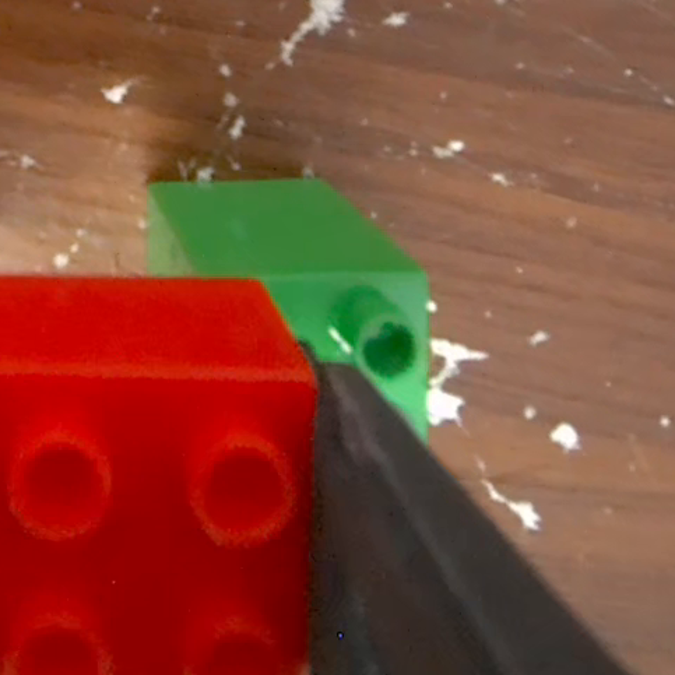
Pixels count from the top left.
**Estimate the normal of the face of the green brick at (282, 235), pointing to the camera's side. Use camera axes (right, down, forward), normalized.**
[0.06, -0.89, -0.45]

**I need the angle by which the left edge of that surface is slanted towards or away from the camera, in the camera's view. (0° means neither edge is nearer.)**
Towards by 5°

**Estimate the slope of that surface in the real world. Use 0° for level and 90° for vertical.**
88°

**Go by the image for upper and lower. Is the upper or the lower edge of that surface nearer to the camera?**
Lower

